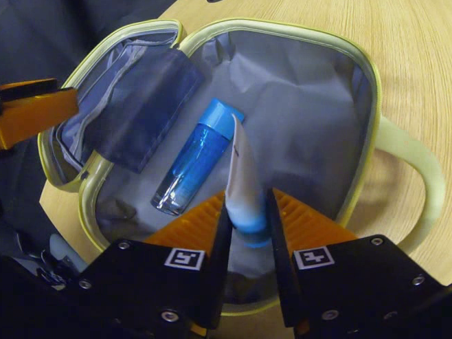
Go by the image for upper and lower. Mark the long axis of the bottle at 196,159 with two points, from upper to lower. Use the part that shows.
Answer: 229,105 and 164,212
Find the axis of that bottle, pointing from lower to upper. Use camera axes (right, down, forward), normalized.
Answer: x=0.47, y=-0.88, z=-0.13
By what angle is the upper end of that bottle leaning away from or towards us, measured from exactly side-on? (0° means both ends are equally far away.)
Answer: Towards by 9 deg.
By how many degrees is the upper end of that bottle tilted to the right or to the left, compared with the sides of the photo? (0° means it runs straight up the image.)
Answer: Right by 31 deg.
